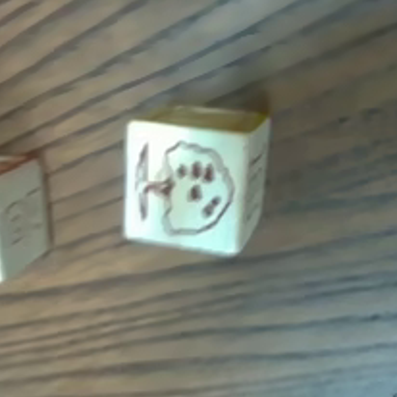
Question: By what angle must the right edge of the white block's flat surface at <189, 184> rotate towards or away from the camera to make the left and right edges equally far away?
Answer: turn it 17° away from the camera

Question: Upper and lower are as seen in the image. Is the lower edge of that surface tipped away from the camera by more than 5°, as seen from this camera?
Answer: yes

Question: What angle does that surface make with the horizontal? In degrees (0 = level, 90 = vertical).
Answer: 1°

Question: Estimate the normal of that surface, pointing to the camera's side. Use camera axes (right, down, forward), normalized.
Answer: x=-0.27, y=0.28, z=-0.92

